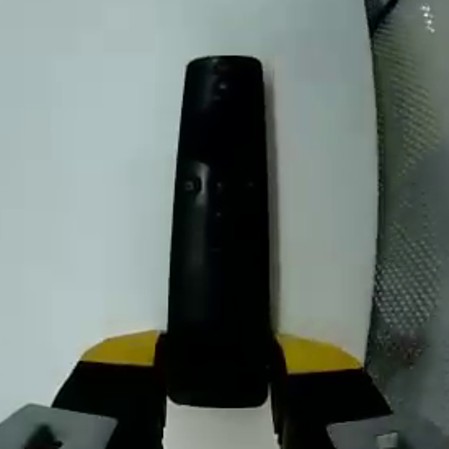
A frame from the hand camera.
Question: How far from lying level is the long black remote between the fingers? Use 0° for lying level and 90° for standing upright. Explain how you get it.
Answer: Ends: upper (220, 56); lower (217, 407)
Axis, lower to upper (right, down, forward): [0.01, -0.99, 0.17]
Up: [-0.05, -0.23, -0.97]
Result: 4°.

